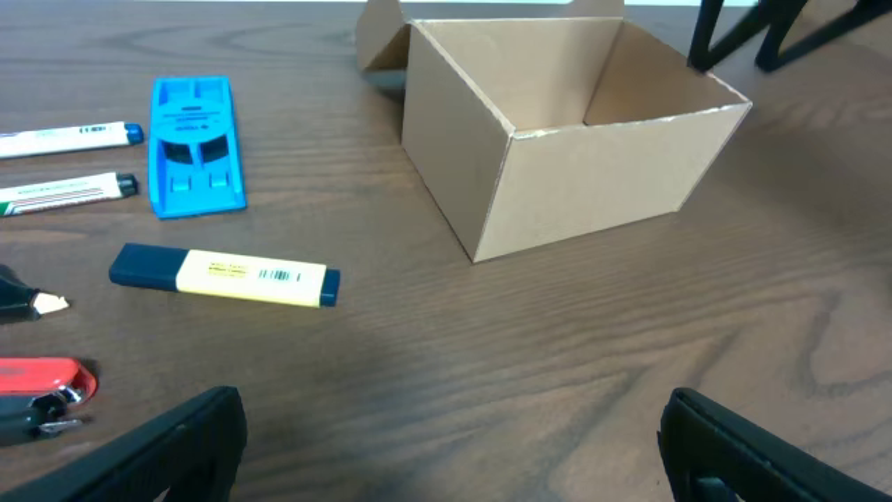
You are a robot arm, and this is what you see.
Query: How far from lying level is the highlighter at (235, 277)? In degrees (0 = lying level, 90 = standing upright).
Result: 2 degrees
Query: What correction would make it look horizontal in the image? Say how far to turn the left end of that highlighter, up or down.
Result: turn it 7 degrees down
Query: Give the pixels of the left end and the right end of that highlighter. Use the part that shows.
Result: (111, 261) and (338, 290)
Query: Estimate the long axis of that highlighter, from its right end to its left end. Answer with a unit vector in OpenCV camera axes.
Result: [-0.98, -0.14, -0.13]
